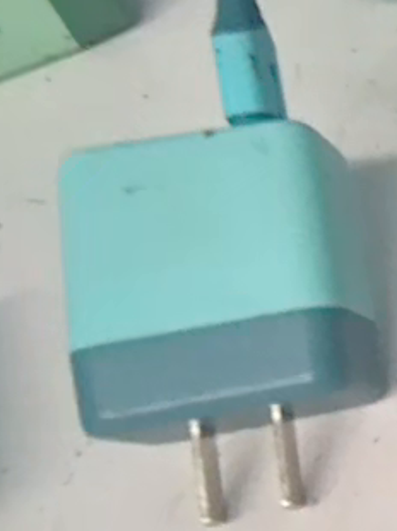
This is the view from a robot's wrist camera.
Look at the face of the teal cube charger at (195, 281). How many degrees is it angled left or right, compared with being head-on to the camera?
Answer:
left by 23 degrees
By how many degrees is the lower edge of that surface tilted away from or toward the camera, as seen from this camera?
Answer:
toward the camera by 14 degrees
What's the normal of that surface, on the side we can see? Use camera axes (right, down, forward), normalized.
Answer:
(-0.38, -0.23, -0.90)
